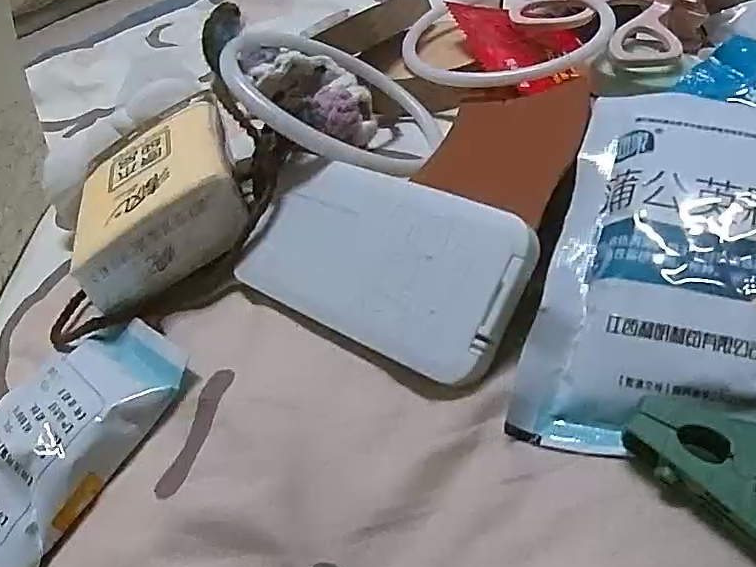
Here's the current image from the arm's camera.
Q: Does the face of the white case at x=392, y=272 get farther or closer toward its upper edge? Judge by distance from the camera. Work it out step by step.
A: Normal (right, down, forward): x=-0.54, y=-0.28, z=-0.79
Result: Farther.
